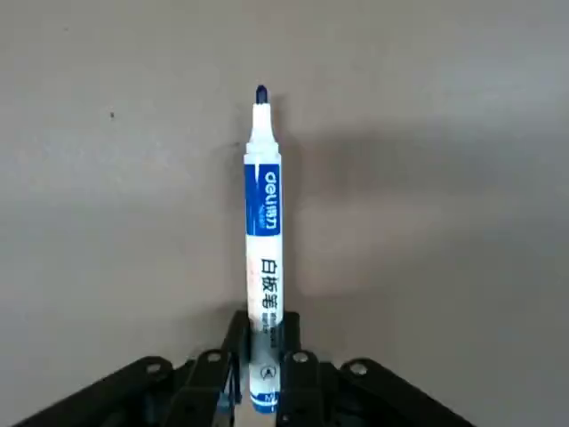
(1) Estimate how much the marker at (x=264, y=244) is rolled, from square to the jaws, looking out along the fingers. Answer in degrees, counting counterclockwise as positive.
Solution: 0
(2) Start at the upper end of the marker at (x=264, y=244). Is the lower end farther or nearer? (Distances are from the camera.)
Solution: farther
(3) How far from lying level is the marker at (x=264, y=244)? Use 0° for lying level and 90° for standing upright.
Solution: 2°
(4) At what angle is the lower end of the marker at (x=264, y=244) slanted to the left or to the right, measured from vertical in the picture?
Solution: to the right by 1°
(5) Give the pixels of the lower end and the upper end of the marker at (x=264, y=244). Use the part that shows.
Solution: (x=266, y=413) and (x=262, y=85)
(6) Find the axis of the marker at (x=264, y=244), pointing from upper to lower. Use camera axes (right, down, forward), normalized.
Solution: x=0.01, y=0.99, z=0.11
